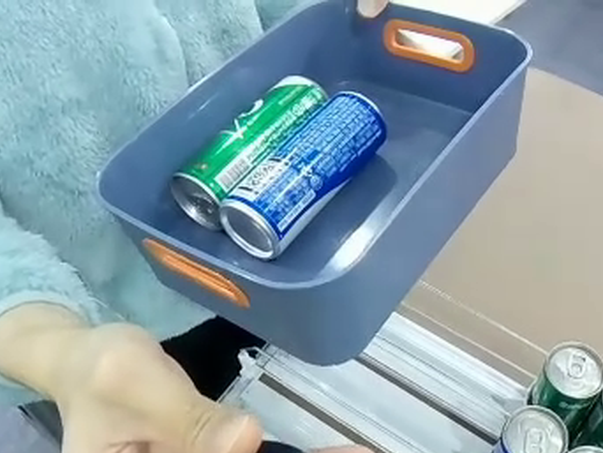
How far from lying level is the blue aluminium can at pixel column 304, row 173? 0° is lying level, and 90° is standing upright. 0 degrees.
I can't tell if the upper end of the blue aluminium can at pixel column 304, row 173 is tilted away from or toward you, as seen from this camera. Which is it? Away from me.
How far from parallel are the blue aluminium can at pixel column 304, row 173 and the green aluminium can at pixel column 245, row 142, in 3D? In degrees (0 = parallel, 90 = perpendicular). 1 degree.
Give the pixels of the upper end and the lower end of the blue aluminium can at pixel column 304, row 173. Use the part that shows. column 374, row 105 and column 236, row 243
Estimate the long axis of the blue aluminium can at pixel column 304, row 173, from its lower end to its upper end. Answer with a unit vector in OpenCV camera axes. (0.59, -0.65, 0.47)
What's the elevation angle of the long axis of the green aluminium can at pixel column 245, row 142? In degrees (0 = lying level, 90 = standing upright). 0 degrees.
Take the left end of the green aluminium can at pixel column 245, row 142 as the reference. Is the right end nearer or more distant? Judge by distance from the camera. More distant.
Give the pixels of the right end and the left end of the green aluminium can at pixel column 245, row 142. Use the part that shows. column 315, row 82 and column 178, row 205
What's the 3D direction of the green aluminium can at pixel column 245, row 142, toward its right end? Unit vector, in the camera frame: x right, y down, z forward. (0.61, -0.65, 0.46)
